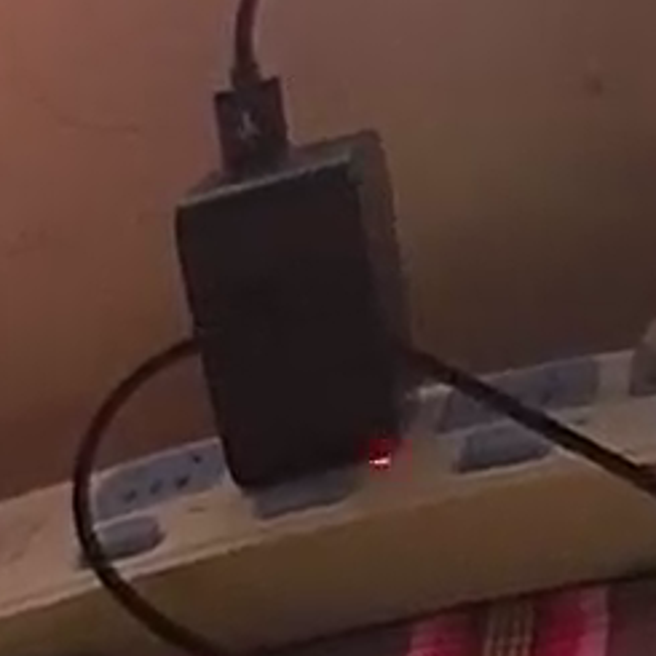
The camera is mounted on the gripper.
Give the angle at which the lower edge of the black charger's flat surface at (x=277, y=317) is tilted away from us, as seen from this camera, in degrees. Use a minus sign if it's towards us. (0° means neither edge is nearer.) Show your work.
Normal (right, down, forward): [0.03, 0.25, -0.97]
Result: 14
